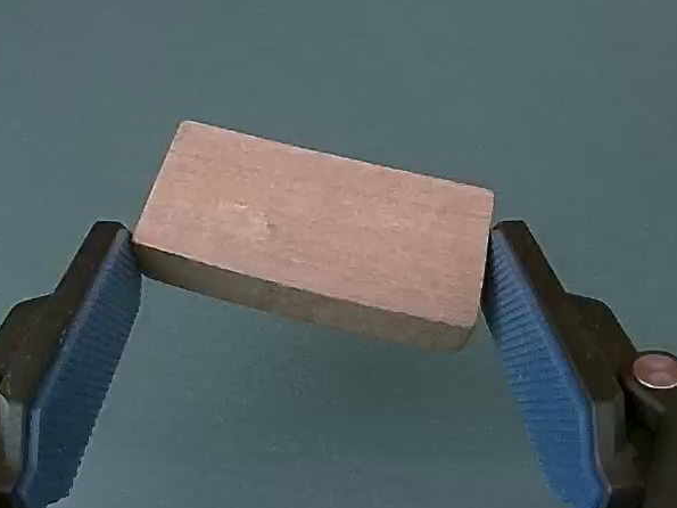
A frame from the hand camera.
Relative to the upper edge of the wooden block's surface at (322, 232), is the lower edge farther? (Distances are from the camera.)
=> no
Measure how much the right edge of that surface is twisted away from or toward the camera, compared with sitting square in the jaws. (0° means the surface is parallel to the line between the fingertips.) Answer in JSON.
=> {"direction": "toward", "degrees": 1}
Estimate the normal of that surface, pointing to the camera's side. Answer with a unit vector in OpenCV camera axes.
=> [0.02, -0.35, -0.94]
